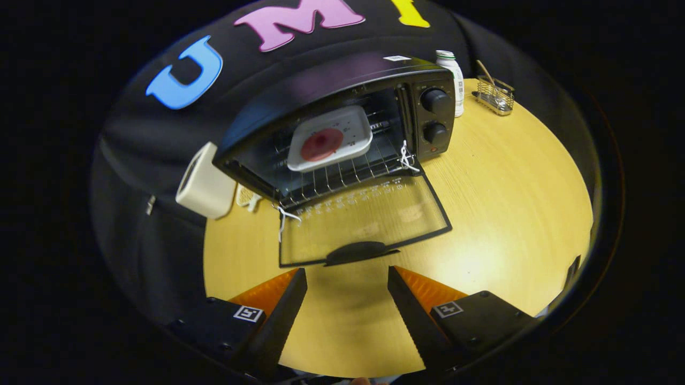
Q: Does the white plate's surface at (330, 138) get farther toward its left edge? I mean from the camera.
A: Yes
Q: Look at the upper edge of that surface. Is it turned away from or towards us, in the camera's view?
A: Away from us
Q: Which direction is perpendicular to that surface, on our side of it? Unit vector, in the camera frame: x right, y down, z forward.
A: (-0.37, -0.43, -0.82)
